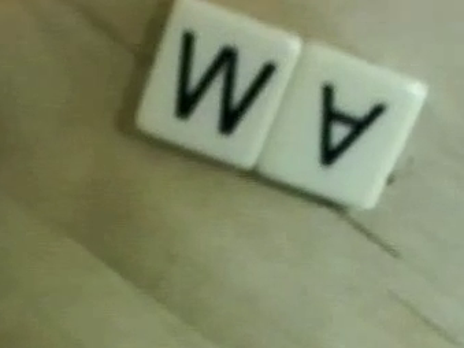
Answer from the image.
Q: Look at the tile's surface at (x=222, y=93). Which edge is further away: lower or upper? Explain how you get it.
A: Normal (right, down, forward): x=0.09, y=0.22, z=-0.97
Result: lower
